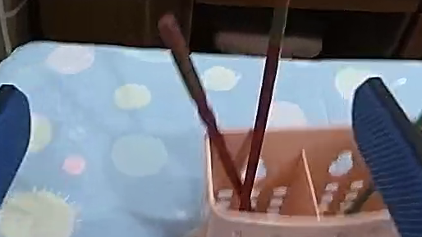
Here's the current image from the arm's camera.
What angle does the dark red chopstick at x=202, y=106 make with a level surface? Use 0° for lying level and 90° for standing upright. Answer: 67°
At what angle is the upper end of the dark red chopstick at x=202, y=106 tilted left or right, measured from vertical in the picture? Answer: left by 23°
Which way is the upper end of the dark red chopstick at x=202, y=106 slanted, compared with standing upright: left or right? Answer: left
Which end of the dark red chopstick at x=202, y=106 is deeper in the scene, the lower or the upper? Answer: lower
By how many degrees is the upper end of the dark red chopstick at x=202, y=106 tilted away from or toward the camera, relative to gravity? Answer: away by 5°
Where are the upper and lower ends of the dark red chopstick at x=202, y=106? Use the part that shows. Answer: x=164, y=15 and x=241, y=197
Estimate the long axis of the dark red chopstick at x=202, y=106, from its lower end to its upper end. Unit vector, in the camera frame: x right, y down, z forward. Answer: (-0.29, -0.70, -0.66)
